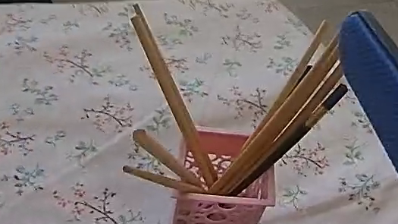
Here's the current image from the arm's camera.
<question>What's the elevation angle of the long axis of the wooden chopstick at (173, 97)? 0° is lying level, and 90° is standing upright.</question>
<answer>50°.</answer>
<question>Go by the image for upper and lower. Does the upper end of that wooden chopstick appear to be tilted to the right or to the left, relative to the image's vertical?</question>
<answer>To the left.</answer>
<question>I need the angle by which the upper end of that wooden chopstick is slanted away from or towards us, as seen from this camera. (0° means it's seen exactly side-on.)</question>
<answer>Towards us by 18°.</answer>
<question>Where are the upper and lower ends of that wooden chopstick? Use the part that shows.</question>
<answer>(132, 6) and (214, 185)</answer>
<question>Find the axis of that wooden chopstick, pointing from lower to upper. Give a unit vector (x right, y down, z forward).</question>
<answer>x=-0.38, y=-0.86, z=-0.34</answer>
